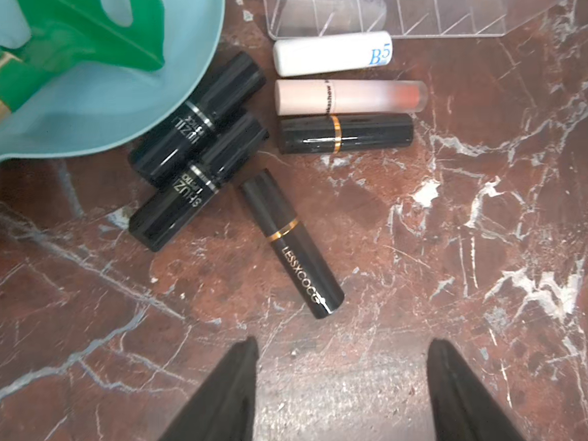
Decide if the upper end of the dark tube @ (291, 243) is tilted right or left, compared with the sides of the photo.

Left.

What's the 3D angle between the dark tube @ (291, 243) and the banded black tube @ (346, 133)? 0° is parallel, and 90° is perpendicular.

64°.

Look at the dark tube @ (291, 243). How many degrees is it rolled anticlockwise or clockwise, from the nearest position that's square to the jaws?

Anticlockwise by 33°.

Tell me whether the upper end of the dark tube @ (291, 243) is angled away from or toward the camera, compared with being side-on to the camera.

Toward the camera.

